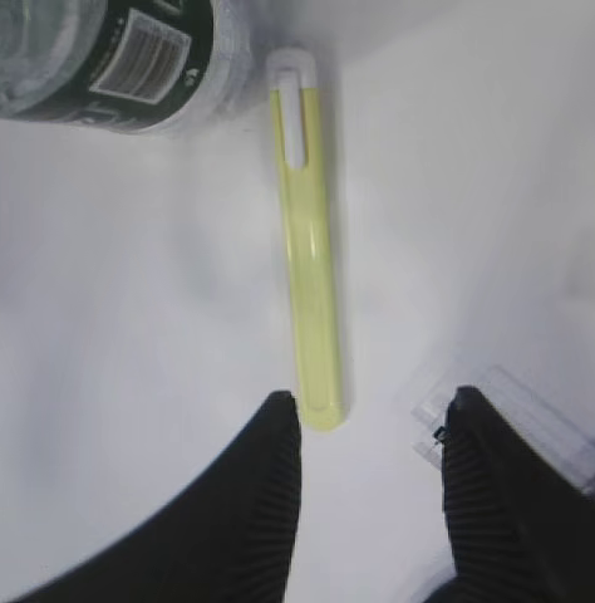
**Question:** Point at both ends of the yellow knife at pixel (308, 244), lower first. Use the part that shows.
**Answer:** (323, 430) and (291, 49)

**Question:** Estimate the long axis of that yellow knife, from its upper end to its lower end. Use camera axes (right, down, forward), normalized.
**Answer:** x=0.09, y=0.97, z=0.22

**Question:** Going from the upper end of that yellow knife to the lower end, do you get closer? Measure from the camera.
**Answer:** nope

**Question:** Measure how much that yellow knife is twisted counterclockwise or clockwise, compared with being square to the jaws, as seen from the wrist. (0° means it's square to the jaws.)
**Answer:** 4 deg counterclockwise

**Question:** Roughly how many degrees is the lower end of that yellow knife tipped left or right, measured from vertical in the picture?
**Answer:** 5 deg right

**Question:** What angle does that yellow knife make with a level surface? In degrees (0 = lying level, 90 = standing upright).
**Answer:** 3 deg

